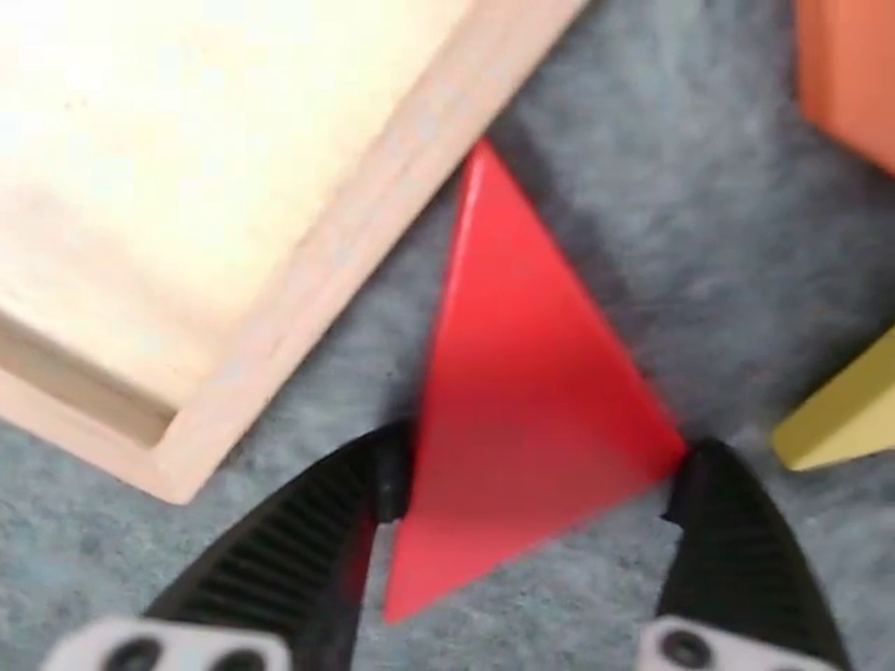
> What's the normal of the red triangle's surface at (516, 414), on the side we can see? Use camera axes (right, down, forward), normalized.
(0.02, 0.49, -0.87)
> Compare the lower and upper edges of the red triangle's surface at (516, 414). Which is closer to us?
The upper edge
